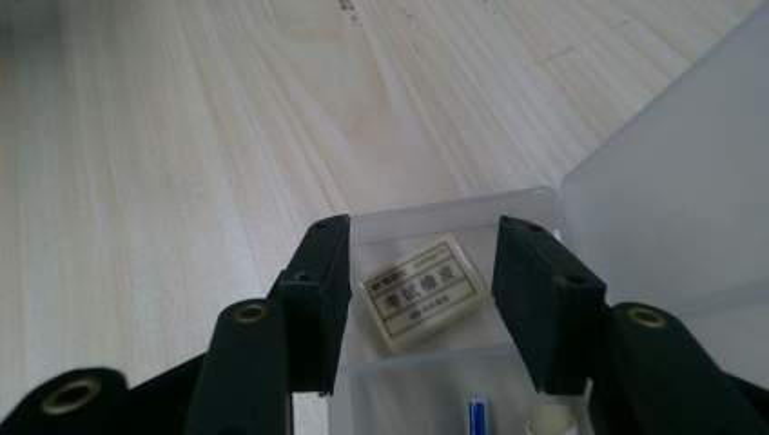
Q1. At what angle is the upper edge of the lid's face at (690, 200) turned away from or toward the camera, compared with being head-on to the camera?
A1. toward by 7°

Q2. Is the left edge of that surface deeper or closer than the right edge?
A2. deeper

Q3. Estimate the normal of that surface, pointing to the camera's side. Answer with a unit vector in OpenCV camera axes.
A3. (-0.99, 0.10, -0.08)

